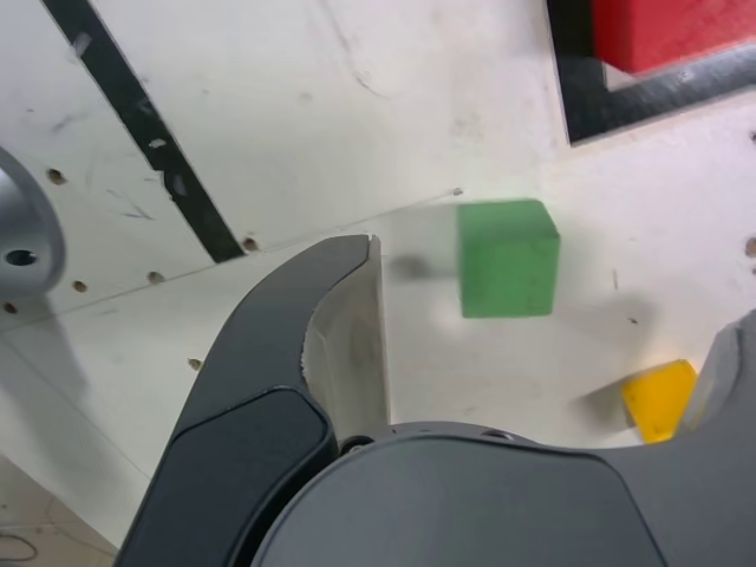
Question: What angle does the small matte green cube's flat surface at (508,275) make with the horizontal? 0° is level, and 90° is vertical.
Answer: 2 deg

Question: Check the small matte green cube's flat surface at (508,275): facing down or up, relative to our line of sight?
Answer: down

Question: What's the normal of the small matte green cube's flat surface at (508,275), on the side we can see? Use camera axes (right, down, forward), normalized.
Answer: [-0.12, 0.55, -0.83]

